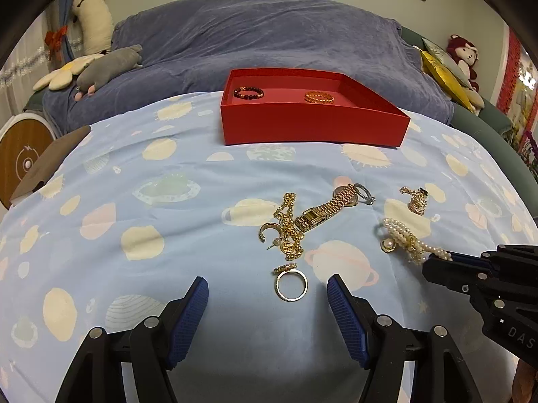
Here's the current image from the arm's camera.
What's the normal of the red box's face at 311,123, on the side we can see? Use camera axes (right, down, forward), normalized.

x=0.11, y=0.73, z=-0.67

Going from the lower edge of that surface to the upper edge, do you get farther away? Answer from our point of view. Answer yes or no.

no

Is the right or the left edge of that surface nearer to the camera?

left

